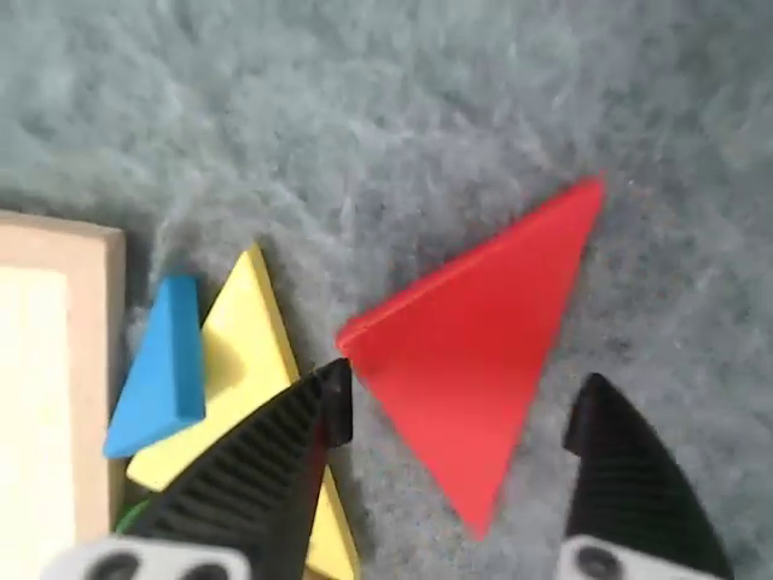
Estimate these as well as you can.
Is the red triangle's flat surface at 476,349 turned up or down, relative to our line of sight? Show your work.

Normal (right, down, forward): x=0.04, y=0.36, z=-0.93
Result: down

